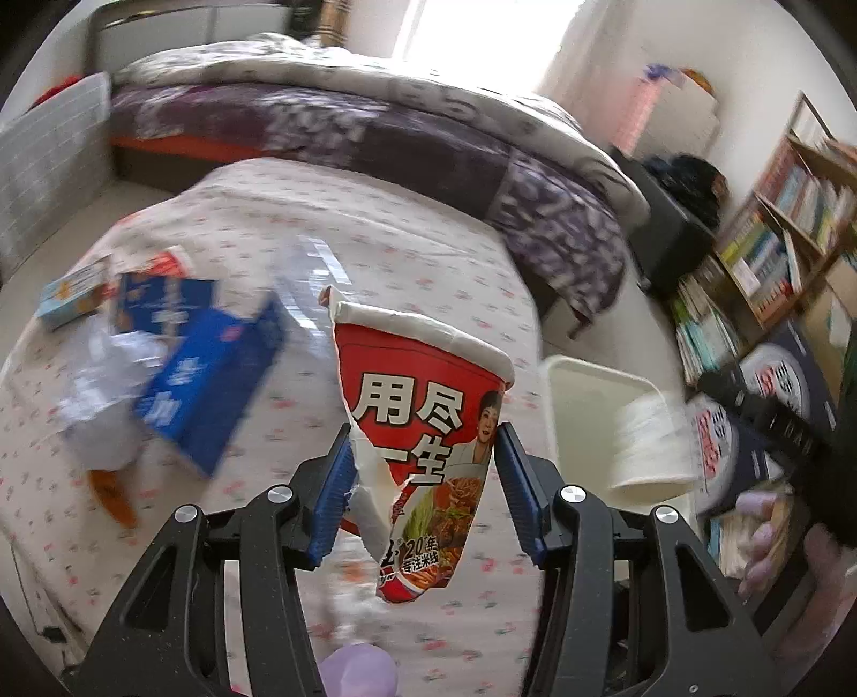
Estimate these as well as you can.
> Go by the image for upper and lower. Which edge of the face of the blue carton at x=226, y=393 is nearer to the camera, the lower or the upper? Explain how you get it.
Normal (right, down, forward): x=0.97, y=0.19, z=-0.15
Result: upper
